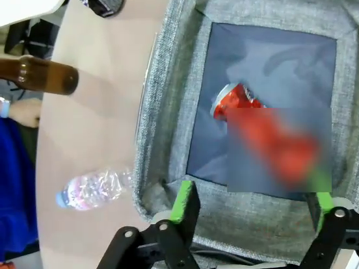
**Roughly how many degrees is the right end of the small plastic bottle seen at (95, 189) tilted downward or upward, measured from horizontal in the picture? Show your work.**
Ends: right (132, 174); left (57, 203)
Result: 21 degrees upward

